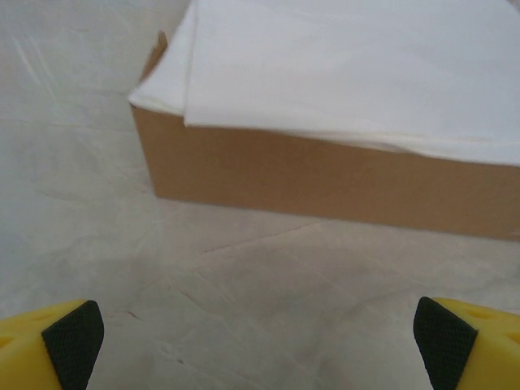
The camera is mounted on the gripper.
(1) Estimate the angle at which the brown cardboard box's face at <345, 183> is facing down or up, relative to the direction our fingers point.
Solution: 30 degrees down
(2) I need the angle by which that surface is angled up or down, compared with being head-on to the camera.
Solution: 53 degrees down
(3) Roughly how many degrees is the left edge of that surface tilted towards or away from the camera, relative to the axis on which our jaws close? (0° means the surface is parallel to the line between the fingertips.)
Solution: 5 degrees away
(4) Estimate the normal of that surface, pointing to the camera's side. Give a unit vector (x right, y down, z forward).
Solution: (-0.08, 0.82, -0.57)
